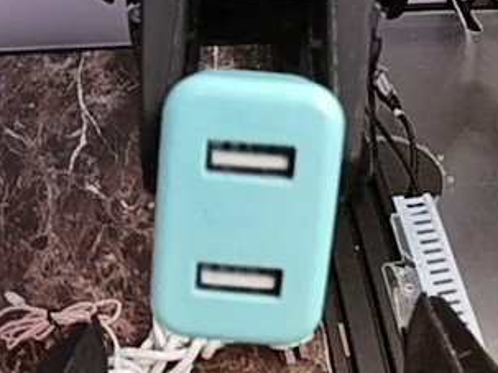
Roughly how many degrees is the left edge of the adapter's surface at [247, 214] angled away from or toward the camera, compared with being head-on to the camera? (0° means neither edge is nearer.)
away from the camera by 1 deg
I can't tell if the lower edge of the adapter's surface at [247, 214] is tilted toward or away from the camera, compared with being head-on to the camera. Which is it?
away from the camera
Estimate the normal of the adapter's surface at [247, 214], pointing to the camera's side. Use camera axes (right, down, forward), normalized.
[-0.02, 0.20, -0.98]
